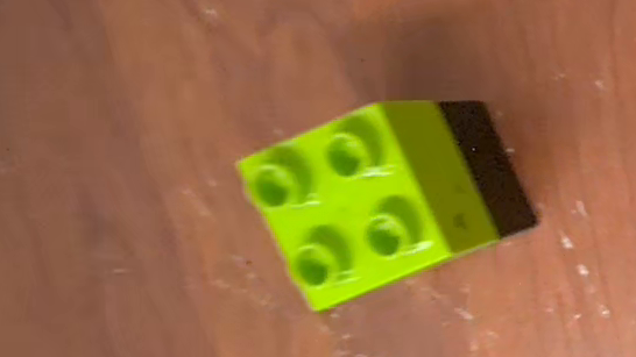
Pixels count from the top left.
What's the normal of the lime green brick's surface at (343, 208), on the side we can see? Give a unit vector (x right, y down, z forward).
(-0.55, 0.08, -0.83)
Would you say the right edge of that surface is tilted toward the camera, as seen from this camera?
Yes
